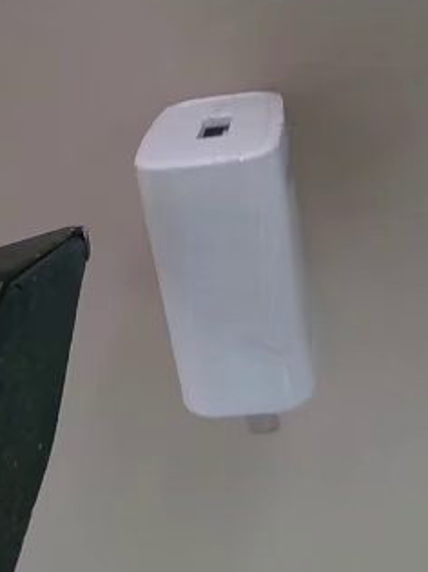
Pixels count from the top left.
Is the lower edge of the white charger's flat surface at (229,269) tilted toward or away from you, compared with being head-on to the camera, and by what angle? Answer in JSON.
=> {"direction": "away", "degrees": 26}
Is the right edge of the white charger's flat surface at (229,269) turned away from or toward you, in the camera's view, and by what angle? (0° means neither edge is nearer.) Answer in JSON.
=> {"direction": "none", "degrees": 0}
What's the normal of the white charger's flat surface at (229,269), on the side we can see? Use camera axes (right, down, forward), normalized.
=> x=-0.03, y=0.46, z=-0.89
